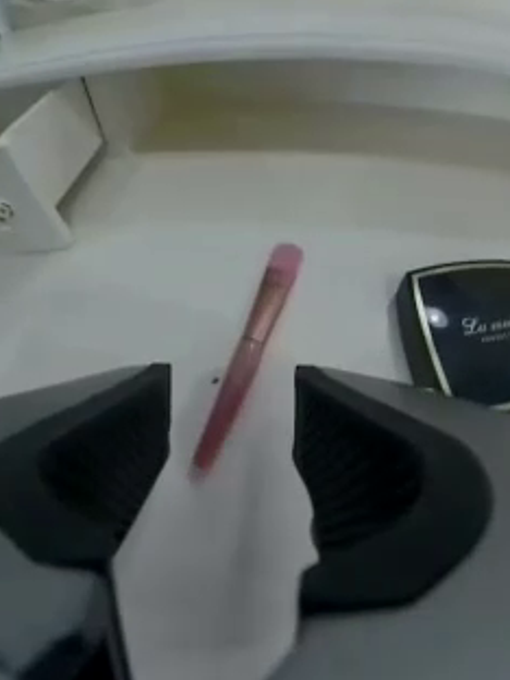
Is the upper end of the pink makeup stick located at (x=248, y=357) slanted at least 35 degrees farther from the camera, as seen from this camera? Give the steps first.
Ends: upper (x=291, y=243); lower (x=195, y=477)
Axis, lower to upper (right, down, forward): (0.35, -0.87, 0.36)
Result: nope
